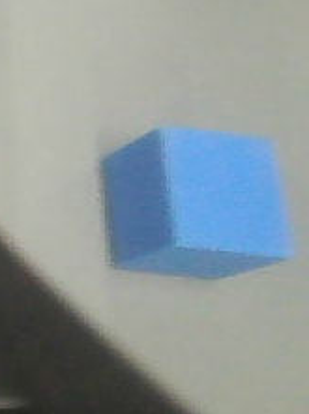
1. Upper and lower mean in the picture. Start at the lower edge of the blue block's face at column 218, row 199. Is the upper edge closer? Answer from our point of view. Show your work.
Normal (right, down, forward): [0.50, -0.22, -0.84]
Result: No.
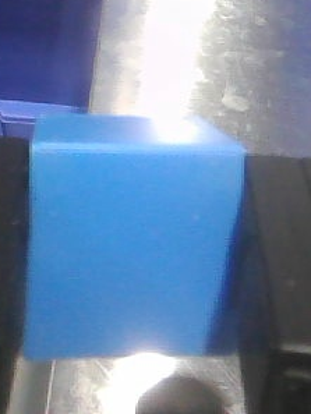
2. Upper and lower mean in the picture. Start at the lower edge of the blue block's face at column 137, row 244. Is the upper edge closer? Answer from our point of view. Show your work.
Normal (right, down, forward): [0.16, 0.51, -0.85]
Result: Yes.
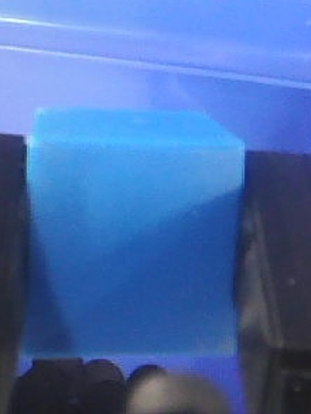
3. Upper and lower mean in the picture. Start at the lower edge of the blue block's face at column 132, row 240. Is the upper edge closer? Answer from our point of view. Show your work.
Normal (right, down, forward): [0.10, 0.42, -0.90]
Result: Yes.
